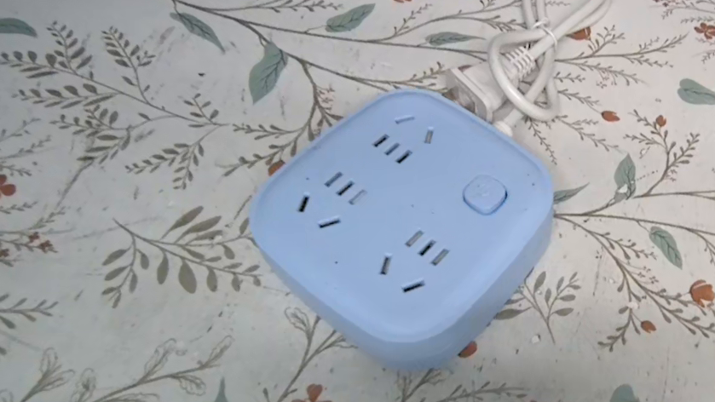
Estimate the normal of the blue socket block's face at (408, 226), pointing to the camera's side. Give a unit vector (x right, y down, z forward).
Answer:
x=-0.20, y=-0.58, z=-0.79
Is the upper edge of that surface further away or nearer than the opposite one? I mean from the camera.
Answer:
further away
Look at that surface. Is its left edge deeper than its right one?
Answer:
yes
